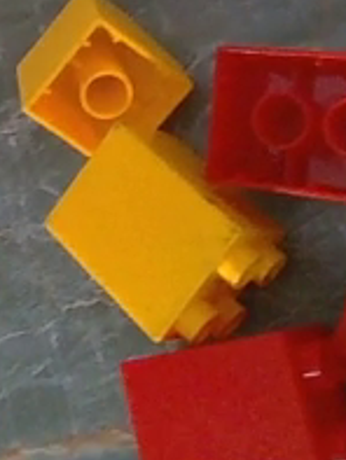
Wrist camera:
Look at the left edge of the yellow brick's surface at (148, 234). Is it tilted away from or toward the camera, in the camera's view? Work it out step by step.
Normal (right, down, forward): [-0.40, 0.00, -0.92]
Result: away
